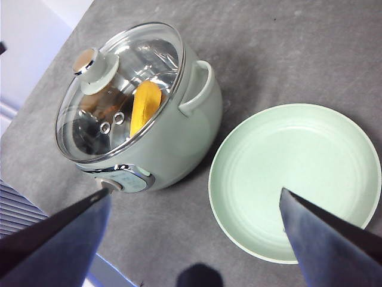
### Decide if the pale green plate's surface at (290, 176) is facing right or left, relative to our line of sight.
left

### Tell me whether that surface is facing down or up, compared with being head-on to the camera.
up

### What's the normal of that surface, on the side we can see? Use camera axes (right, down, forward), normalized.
[-0.52, -0.41, -0.75]

